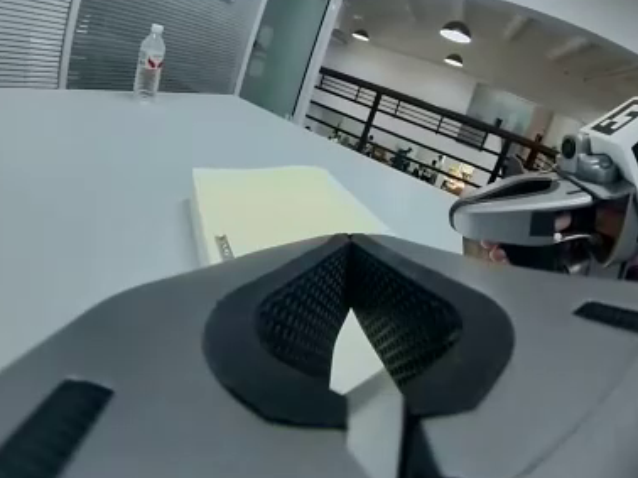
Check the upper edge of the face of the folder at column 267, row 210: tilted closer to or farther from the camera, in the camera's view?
farther from the camera
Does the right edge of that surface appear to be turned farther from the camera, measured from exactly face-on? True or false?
true
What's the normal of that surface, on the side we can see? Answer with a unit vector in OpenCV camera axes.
x=0.26, y=-0.75, z=-0.61
